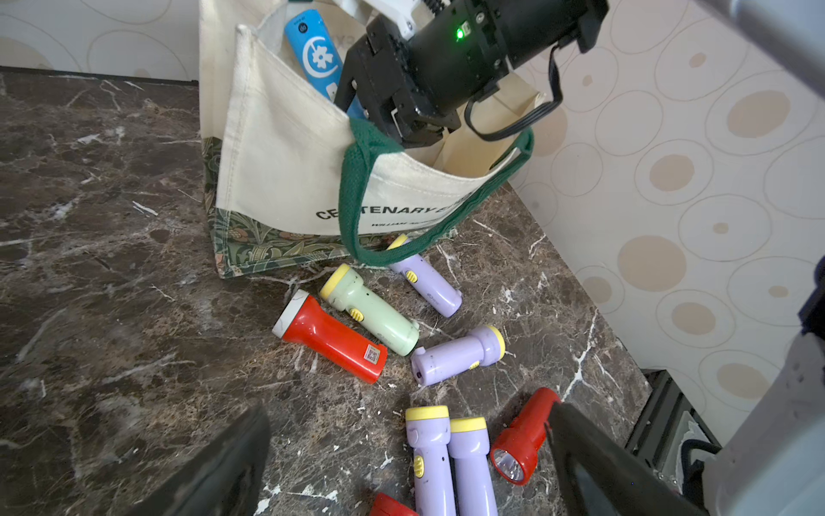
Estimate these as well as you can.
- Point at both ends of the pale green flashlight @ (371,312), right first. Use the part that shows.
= (413,348) and (330,276)
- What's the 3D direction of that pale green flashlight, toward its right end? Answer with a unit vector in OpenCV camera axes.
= (0.75, 0.65, 0.14)
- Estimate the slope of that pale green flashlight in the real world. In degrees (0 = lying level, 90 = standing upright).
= 6°
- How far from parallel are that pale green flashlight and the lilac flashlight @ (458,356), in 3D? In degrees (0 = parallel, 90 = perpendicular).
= 51°
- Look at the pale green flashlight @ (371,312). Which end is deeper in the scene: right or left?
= the right end
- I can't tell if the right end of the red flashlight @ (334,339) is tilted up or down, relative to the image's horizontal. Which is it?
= down
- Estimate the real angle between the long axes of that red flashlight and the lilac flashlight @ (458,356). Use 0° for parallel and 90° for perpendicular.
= 44°
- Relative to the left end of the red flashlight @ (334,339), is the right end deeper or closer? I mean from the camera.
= deeper
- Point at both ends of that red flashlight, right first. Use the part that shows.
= (382,370) and (284,308)
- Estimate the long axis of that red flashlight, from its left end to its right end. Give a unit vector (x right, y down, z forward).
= (0.79, 0.57, 0.24)
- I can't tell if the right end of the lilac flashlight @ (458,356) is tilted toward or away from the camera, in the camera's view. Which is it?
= away from the camera
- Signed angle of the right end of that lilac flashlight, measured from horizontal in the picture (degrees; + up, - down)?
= 21
